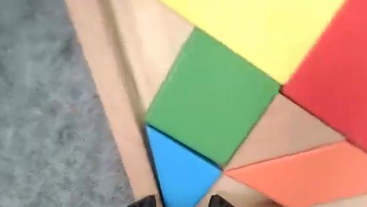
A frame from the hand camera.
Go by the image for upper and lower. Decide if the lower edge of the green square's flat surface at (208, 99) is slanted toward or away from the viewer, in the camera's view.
Away
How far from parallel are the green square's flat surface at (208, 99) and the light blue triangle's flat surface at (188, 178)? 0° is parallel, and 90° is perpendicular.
3 deg
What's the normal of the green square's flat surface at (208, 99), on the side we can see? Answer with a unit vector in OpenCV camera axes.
x=0.05, y=0.23, z=-0.97
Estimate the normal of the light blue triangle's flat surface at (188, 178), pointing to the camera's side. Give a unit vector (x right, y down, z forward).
x=0.02, y=0.26, z=-0.97
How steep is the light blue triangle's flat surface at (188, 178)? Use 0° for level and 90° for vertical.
6 deg
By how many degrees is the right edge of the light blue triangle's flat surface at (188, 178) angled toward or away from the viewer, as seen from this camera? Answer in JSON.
{"direction": "away", "degrees": 2}
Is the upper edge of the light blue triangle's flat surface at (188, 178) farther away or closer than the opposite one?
Closer
